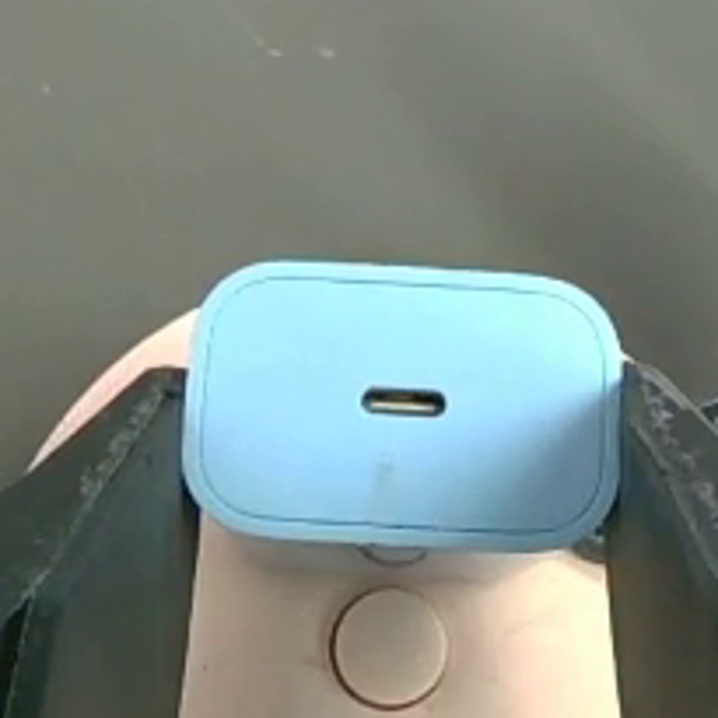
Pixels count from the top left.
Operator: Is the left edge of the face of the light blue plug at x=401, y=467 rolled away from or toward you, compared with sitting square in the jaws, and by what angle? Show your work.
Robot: Normal (right, down, forward): x=-0.03, y=-0.12, z=-0.99
Line between the fingertips: x=1.00, y=0.00, z=-0.04
Result: 0 degrees
